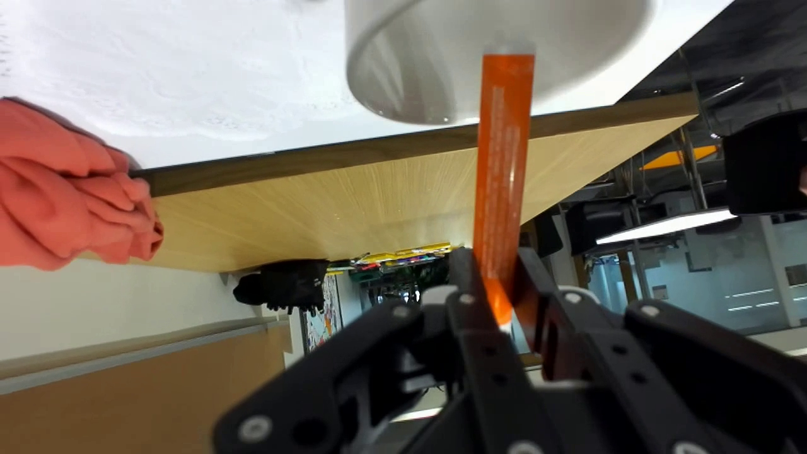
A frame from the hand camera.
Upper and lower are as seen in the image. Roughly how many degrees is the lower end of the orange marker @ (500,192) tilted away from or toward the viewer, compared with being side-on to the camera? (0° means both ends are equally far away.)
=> Away by 20 degrees
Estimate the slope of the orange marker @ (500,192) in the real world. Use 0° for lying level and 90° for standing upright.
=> 58 degrees
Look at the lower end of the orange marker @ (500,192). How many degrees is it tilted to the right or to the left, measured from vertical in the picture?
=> Left by 3 degrees
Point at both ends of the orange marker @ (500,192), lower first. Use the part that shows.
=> (492,324) and (509,53)
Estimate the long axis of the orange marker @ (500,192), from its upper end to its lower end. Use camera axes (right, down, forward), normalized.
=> x=0.02, y=0.92, z=0.38
